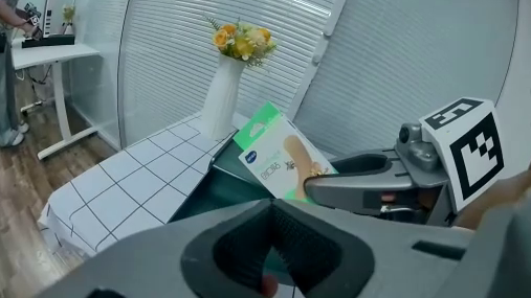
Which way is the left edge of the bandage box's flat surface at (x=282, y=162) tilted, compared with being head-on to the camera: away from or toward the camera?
away
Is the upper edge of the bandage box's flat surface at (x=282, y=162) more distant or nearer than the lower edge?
nearer
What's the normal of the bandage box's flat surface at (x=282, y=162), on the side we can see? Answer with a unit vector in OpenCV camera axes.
[-0.26, 0.21, -0.94]
